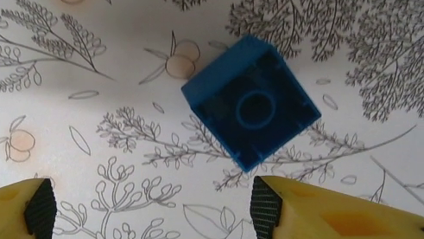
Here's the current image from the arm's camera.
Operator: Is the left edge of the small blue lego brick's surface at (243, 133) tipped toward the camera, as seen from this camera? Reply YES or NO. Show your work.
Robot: Normal (right, down, forward): (0.28, 0.33, -0.90)
Result: YES
